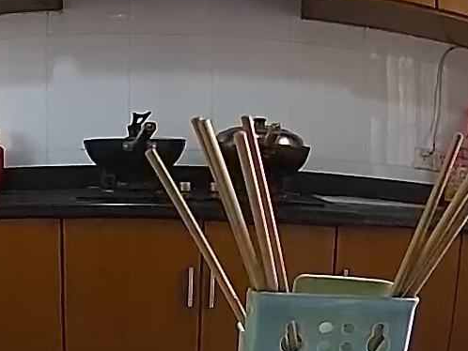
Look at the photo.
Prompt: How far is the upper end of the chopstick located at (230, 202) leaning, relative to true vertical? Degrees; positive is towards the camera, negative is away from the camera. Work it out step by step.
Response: Ends: upper (199, 116); lower (259, 290)
Axis, lower to upper (right, down, forward): [-0.31, -0.92, -0.25]
Up: [0.05, -1.00, 0.00]
Result: 15

